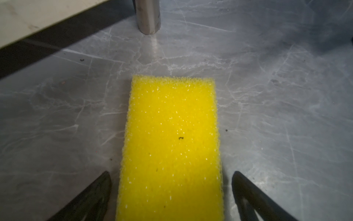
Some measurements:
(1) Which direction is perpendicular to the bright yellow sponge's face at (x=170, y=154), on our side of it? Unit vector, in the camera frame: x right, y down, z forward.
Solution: x=0.08, y=-0.25, z=-0.96
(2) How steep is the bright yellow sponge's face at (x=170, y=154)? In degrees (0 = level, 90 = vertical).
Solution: 1 degree
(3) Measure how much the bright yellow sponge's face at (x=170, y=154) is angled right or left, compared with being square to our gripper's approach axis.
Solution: 3 degrees right
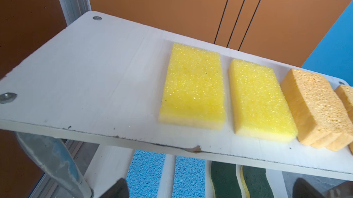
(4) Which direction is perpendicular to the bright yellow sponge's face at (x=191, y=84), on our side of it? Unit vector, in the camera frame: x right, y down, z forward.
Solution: x=0.11, y=-0.64, z=-0.76
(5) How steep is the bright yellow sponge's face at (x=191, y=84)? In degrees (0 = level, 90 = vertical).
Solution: 1 degree
